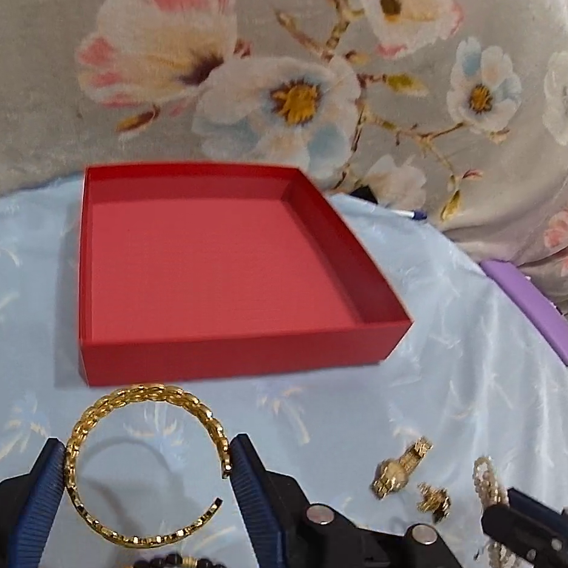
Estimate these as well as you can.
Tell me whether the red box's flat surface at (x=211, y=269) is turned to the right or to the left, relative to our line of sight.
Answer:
Right
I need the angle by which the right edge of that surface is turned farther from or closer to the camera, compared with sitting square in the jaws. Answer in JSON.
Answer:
{"direction": "none", "degrees": 0}
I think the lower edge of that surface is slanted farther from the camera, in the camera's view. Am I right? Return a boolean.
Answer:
False
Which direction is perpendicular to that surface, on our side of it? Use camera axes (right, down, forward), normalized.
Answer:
(0.28, -0.73, -0.63)
